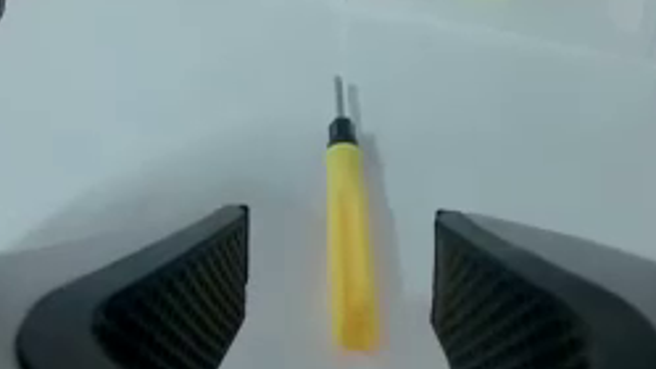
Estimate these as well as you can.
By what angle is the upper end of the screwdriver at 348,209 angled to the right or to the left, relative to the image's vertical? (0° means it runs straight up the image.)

To the left by 3 deg

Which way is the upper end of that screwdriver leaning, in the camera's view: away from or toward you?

Away from me

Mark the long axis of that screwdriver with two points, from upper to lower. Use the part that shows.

341,77 and 356,352

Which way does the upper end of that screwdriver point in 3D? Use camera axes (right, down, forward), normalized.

x=-0.01, y=-0.78, z=0.63

